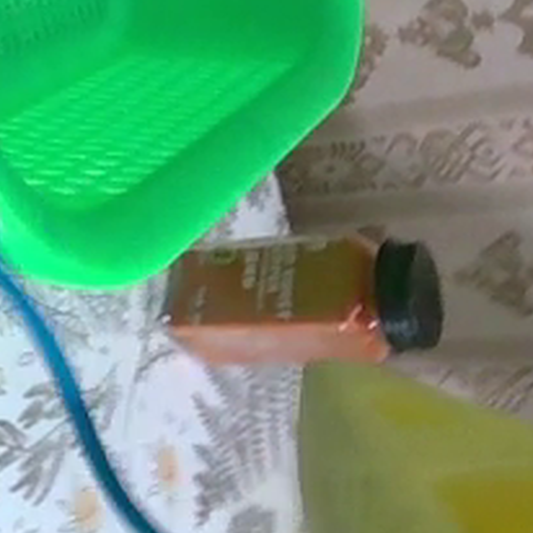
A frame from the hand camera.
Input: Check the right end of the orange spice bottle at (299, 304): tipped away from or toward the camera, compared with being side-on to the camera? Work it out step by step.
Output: Ends: right (440, 294); left (163, 313)
Axis, left to right (right, down, forward): [0.91, -0.09, -0.40]
Result: toward the camera
